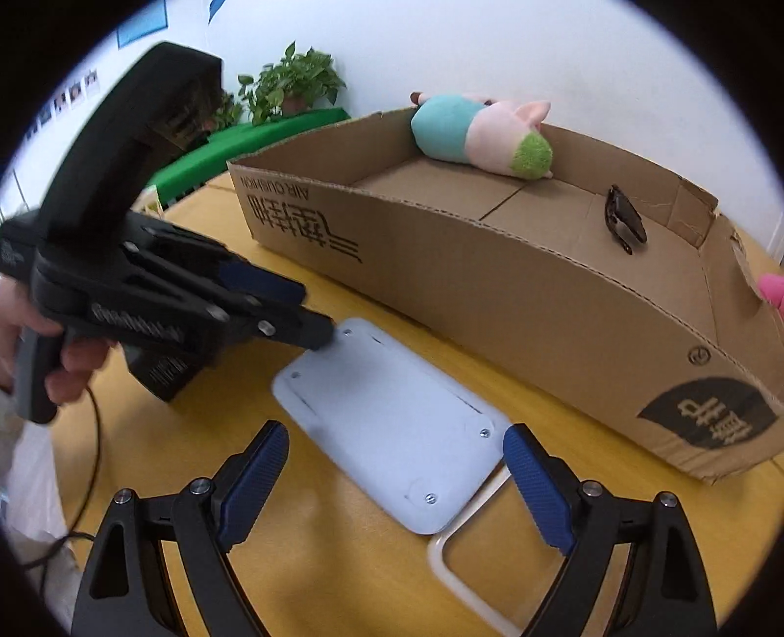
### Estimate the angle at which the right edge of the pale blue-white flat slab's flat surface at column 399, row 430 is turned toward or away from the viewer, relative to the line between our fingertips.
toward by 5 degrees

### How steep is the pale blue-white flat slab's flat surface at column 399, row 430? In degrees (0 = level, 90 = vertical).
3 degrees

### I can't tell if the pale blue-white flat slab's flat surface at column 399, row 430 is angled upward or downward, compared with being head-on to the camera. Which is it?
up

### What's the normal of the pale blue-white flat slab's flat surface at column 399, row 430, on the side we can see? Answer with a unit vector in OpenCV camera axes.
x=-0.08, y=-0.63, z=-0.77

